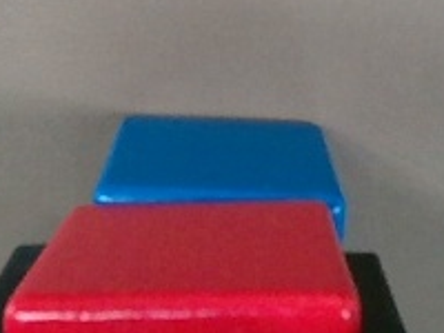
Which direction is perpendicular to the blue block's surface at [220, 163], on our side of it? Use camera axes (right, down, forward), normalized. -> (0.04, -0.92, -0.39)
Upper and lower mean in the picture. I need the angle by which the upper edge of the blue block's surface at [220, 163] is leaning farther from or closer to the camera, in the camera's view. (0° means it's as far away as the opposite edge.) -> 67 deg farther
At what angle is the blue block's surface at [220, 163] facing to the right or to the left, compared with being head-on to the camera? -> 6 deg right
